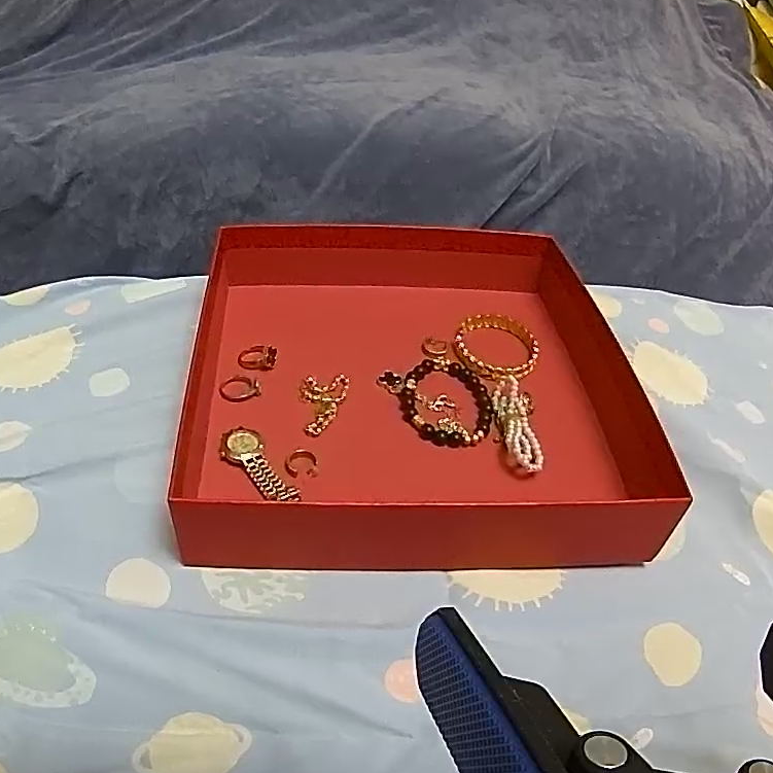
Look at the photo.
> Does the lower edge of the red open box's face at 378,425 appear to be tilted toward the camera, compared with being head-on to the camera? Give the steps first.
Normal (right, down, forward): x=0.10, y=-0.75, z=-0.66
Result: yes
